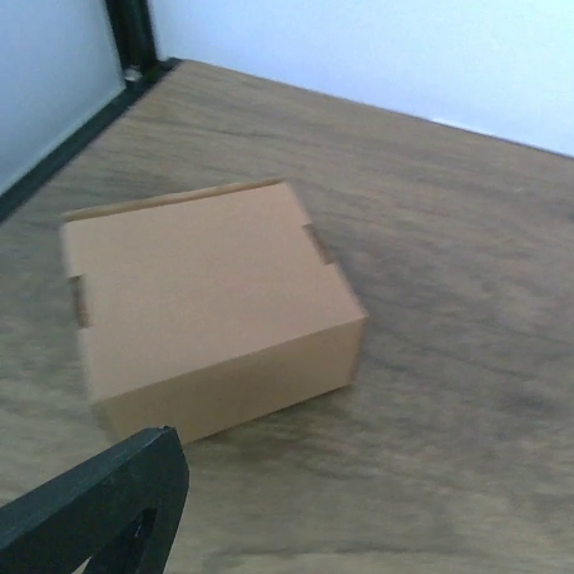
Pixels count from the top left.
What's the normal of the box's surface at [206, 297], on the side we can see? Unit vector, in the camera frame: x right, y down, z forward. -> x=0.01, y=-0.64, z=-0.77
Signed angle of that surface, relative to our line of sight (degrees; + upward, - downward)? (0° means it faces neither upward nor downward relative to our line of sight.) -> 39
